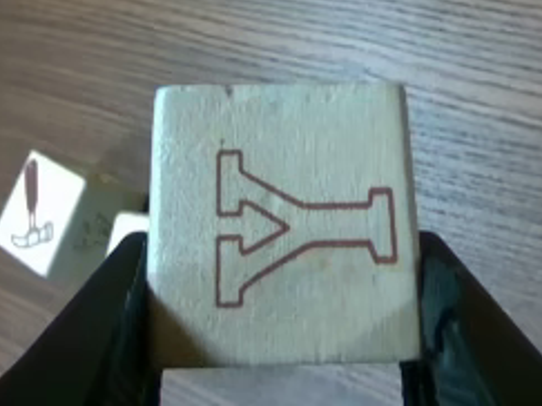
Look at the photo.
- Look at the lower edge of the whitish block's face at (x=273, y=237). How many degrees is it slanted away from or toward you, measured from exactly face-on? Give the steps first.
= Normal (right, down, forward): (0.01, -0.07, -1.00)
Result: 1° toward
